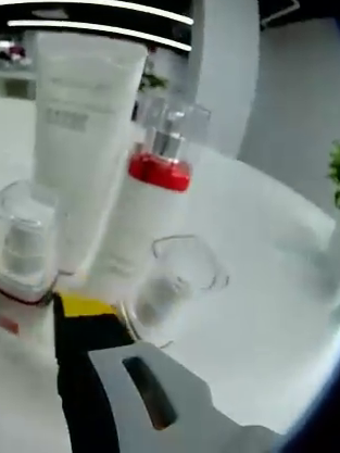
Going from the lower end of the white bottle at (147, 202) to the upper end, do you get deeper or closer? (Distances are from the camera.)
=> Closer
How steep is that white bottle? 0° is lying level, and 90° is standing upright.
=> 83 degrees
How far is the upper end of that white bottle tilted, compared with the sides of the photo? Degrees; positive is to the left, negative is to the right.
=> -20
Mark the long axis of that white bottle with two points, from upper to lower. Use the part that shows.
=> (176, 98) and (101, 301)
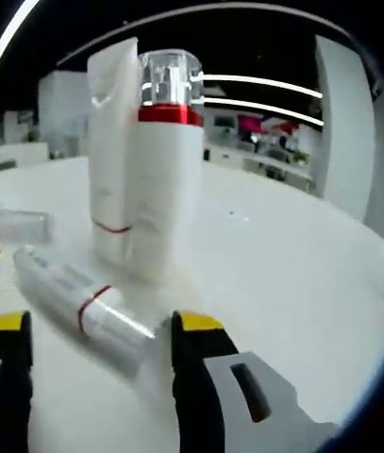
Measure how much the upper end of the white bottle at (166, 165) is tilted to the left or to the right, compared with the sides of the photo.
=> 4 degrees right
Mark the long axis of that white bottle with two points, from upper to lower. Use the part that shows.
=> (167, 49) and (151, 282)
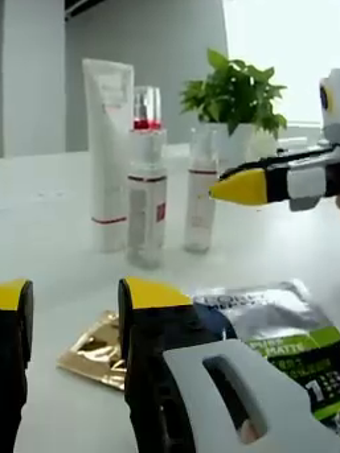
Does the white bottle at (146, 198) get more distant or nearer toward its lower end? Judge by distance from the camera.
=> More distant
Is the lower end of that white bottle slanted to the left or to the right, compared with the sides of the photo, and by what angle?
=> 1 degree left
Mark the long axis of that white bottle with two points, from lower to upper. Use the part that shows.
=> (143, 267) and (146, 129)
